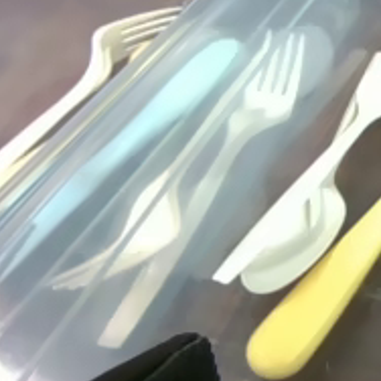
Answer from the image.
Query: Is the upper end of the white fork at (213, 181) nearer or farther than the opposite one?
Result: farther
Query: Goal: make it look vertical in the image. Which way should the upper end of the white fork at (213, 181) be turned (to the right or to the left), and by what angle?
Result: turn it 33° left
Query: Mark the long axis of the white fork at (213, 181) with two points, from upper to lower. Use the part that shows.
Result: (306, 37) and (106, 347)
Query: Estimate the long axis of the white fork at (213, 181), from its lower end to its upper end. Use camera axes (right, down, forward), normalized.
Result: (0.45, -0.76, 0.47)
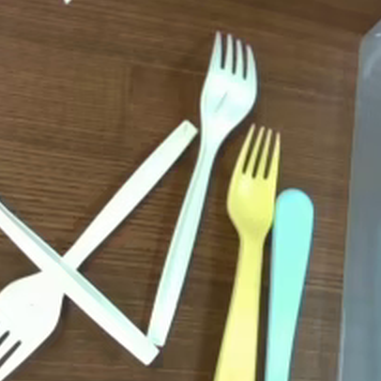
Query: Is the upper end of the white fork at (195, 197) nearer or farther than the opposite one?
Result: farther
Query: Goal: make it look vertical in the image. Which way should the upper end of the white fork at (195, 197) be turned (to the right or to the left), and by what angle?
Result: turn it 16° left
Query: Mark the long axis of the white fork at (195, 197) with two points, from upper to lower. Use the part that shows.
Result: (242, 39) and (152, 343)
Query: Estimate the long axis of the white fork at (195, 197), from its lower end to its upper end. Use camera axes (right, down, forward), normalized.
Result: (0.27, -0.91, 0.32)
